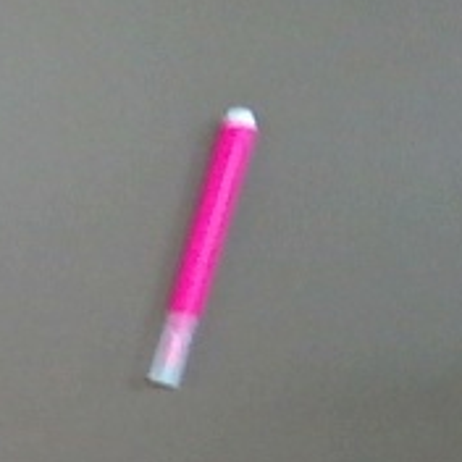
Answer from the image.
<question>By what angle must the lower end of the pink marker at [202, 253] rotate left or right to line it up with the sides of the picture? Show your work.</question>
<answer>Ends: lower [162, 386]; upper [245, 108]
Result: turn it right by 17°</answer>
